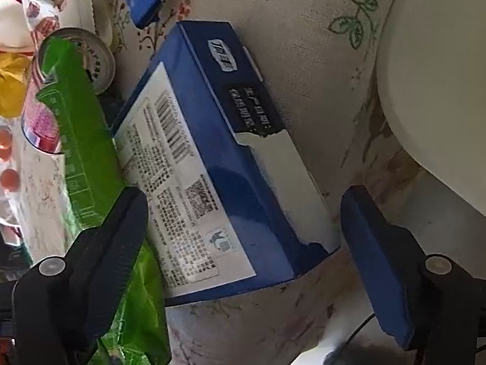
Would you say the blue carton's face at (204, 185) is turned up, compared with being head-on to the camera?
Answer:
Nope
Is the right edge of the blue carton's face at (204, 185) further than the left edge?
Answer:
Nope
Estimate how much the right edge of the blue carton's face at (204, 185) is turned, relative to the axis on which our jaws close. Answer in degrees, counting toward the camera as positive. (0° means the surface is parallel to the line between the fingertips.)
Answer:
45
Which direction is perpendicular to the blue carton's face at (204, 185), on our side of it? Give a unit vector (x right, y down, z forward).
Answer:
x=-0.71, y=0.22, z=-0.67
